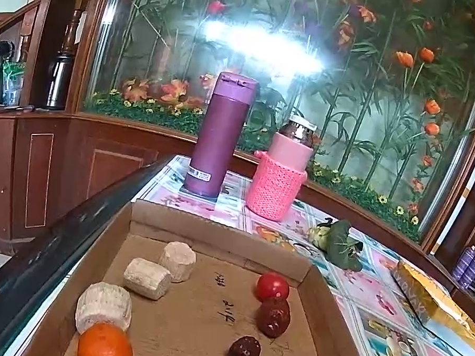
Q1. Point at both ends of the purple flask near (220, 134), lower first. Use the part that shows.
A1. (200, 195) and (239, 74)

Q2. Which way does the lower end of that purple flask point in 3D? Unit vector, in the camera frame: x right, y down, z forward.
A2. [-0.33, 0.93, 0.18]

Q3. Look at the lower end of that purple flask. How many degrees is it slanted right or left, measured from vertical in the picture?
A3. 18° left

